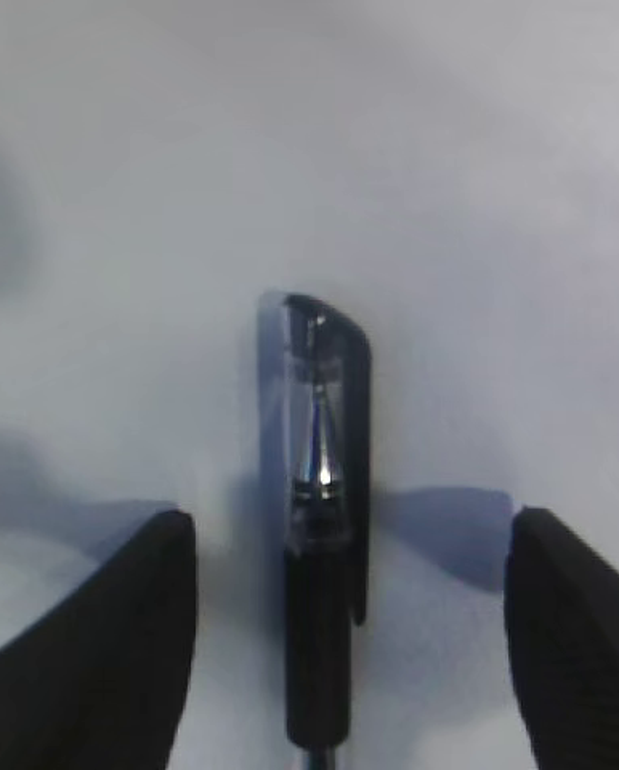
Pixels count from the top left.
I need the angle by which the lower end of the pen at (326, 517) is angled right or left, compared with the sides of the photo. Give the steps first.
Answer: Ends: lower (316, 769); upper (335, 296)
Result: 2 deg left
